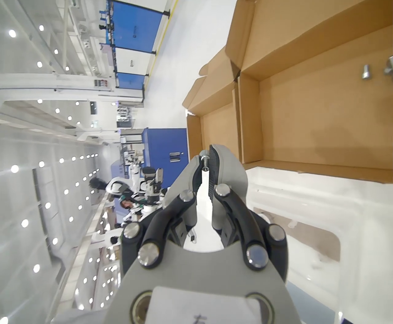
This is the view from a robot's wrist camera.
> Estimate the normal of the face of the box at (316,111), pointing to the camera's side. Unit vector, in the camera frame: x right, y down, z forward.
(-0.89, 0.09, -0.44)
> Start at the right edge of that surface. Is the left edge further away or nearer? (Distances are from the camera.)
Further away
